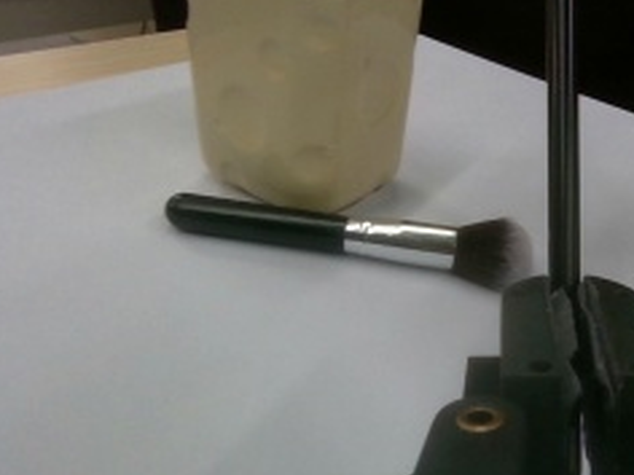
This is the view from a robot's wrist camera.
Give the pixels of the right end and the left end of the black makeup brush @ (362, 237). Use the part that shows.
(531, 262) and (167, 209)
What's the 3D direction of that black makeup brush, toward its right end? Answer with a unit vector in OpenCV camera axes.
(0.97, 0.13, -0.20)
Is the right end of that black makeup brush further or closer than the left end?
closer
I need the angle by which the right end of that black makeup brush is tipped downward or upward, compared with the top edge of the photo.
downward by 8 deg
